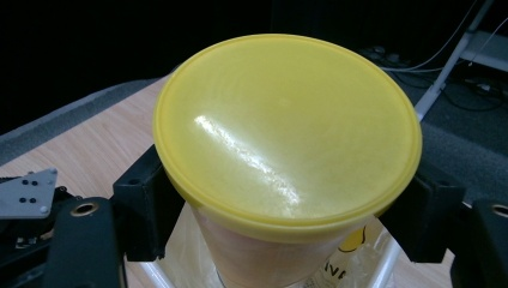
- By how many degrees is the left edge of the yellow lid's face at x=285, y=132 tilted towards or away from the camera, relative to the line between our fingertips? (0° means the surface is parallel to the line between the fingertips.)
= 1 degree towards the camera
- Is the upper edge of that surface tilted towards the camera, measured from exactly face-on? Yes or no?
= No
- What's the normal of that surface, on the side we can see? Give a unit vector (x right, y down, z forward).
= x=0.02, y=-0.58, z=-0.82
